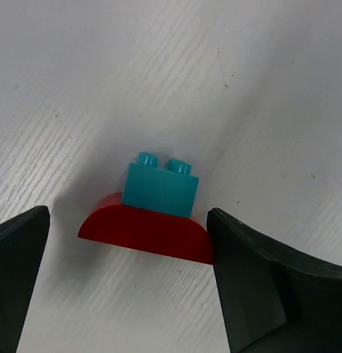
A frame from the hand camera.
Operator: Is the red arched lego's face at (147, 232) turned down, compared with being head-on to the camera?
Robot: yes
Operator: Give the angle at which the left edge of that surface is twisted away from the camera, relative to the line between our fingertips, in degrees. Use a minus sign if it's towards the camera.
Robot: 1
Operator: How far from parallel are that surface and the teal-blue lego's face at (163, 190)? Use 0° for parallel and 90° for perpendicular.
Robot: 6°
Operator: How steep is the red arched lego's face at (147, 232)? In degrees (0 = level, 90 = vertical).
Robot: 2°
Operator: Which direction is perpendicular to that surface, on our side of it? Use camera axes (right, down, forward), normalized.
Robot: [0.09, 0.09, -0.99]
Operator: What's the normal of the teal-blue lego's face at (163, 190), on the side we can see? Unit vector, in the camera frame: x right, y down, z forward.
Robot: [0.09, -0.01, -1.00]
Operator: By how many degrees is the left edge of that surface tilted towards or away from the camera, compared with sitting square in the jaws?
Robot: 1° away from the camera
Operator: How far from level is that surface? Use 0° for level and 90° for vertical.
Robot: 7°
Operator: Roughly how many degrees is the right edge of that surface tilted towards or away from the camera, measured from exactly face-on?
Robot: 4° away from the camera
